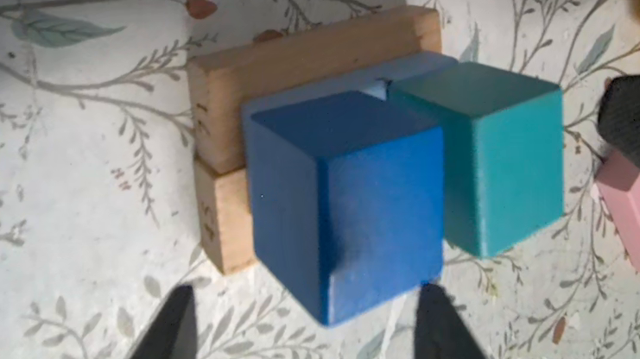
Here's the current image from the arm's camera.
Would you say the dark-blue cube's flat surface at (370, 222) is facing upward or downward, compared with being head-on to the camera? downward
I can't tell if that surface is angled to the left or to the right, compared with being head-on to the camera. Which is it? to the right
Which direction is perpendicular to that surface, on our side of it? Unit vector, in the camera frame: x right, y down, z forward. x=0.50, y=0.32, z=-0.80
